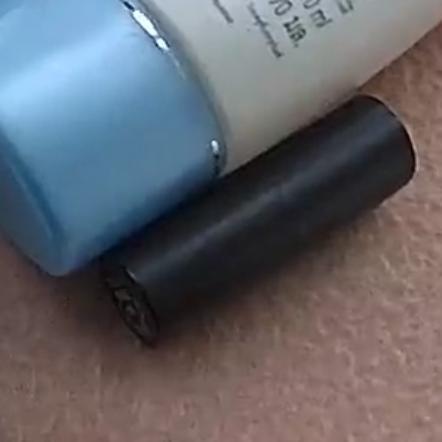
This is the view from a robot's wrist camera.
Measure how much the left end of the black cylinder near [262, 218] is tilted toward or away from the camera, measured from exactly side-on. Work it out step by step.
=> Ends: left [117, 308]; right [402, 124]
Axis, right to left (right, down, forward): [-0.79, 0.48, -0.37]
Result: 25° toward the camera.
